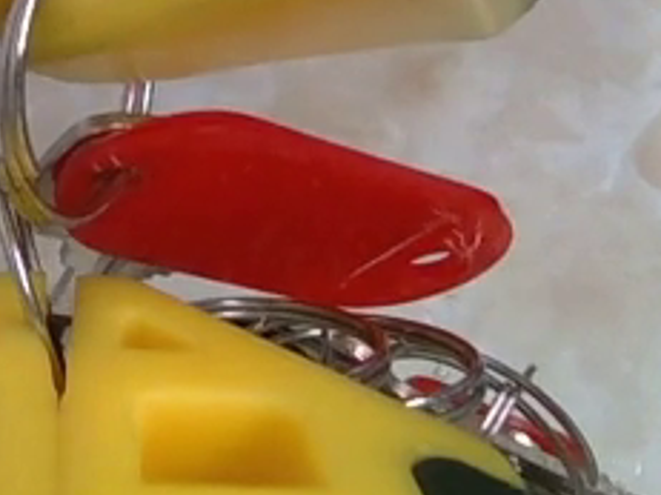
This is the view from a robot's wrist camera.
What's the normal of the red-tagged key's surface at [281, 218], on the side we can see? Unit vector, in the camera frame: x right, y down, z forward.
(0.39, 0.71, -0.58)
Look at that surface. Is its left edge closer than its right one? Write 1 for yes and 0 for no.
1
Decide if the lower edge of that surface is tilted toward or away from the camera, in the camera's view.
Away from the camera.
